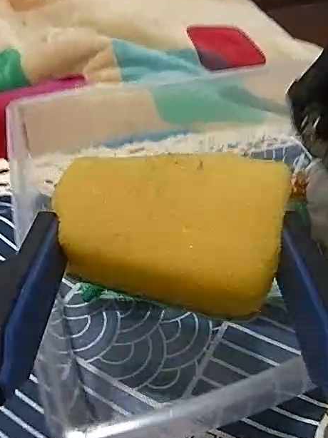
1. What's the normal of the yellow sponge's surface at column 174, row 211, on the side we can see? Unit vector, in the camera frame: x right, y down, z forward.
(-0.09, -0.41, -0.91)
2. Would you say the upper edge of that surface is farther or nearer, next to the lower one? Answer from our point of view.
farther
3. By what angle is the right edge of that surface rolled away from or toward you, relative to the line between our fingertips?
toward by 5 degrees
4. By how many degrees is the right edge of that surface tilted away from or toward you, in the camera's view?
toward by 4 degrees
